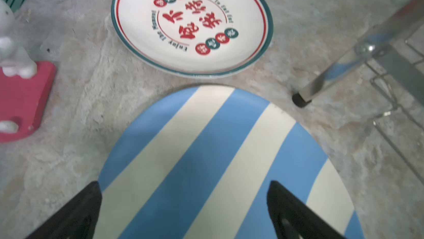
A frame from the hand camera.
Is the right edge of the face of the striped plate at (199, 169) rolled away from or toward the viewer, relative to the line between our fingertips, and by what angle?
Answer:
away from the viewer by 4 degrees
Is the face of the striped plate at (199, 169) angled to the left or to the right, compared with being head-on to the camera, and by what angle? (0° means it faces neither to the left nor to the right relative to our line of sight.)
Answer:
to the right by 9 degrees
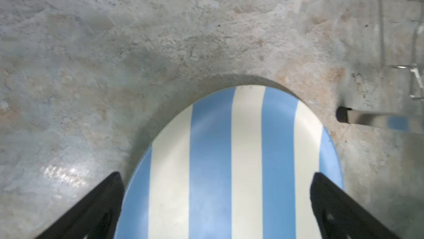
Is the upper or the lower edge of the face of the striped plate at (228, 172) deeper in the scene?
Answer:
the lower edge
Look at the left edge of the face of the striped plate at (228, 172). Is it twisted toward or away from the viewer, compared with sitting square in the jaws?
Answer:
toward the viewer
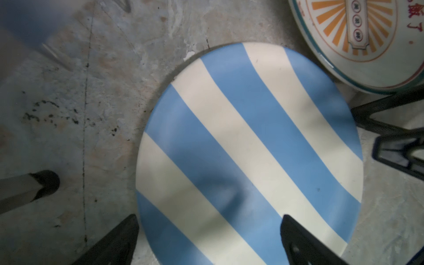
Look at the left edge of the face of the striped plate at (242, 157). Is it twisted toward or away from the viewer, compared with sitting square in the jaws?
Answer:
toward the viewer
